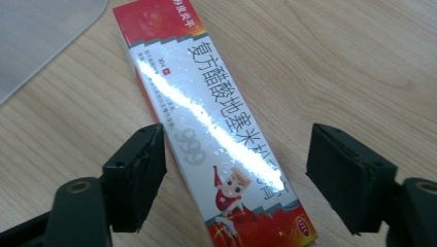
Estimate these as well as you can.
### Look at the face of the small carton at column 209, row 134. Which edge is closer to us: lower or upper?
the lower edge

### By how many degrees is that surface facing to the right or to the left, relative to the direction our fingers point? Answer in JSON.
{"direction": "right", "degrees": 1}

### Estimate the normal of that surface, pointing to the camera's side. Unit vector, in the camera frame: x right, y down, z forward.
[0.03, -0.26, -0.97]

